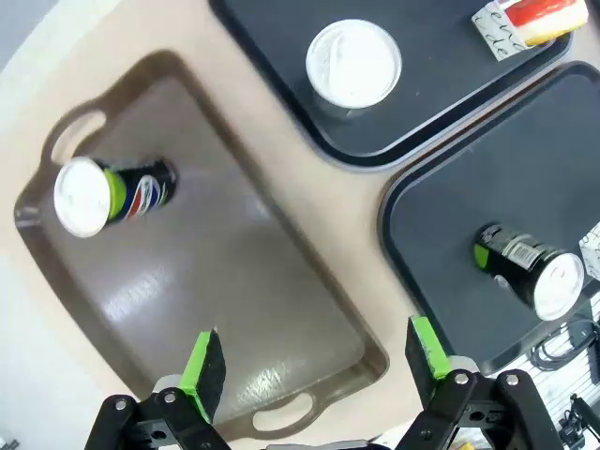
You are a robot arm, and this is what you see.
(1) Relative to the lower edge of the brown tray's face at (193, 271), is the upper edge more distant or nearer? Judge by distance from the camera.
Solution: nearer
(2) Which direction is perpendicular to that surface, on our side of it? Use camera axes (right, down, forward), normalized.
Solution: [-0.05, 0.22, -0.97]
